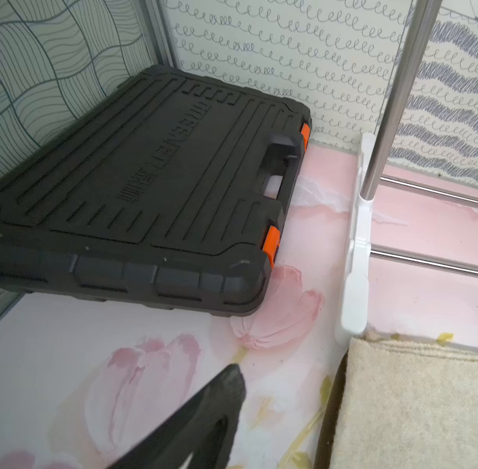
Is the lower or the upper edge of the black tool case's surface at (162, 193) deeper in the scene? The upper edge.
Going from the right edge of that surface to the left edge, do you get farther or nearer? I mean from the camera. Farther.
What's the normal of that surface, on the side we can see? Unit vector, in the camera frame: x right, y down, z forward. x=-0.12, y=-0.61, z=-0.78
